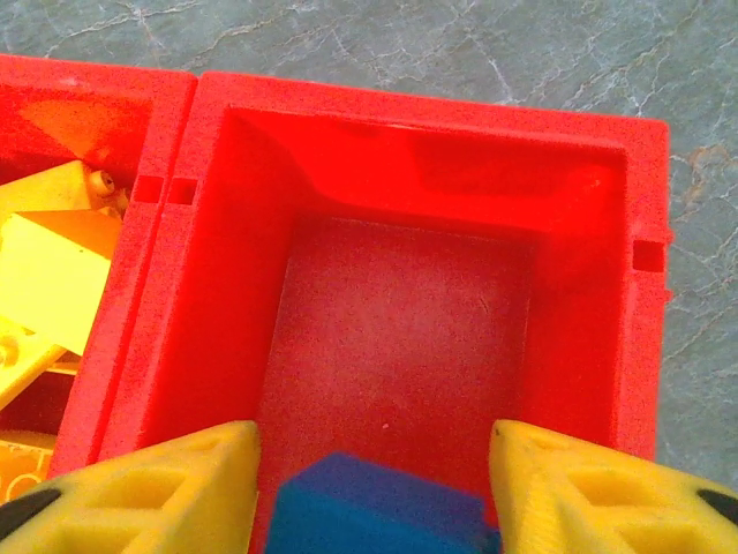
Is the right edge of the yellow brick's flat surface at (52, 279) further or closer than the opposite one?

closer

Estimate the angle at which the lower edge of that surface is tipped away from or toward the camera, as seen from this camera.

away from the camera by 13 degrees

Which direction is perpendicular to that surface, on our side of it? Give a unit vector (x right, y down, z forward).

[-0.14, 0.16, -0.98]

